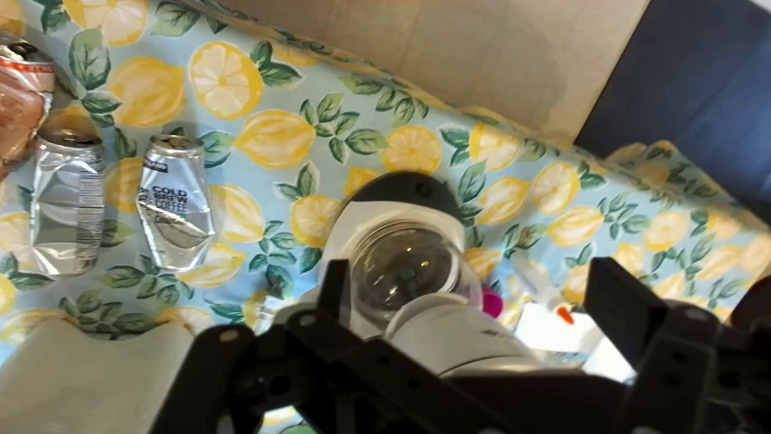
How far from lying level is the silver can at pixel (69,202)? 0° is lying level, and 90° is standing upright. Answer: 1 deg
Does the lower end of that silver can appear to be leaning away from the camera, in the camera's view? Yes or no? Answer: yes
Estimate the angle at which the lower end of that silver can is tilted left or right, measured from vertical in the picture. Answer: left by 1 deg
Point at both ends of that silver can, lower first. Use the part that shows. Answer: (68,274) and (70,129)
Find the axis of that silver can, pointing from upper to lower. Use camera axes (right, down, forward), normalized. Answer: (-0.27, 0.89, 0.37)
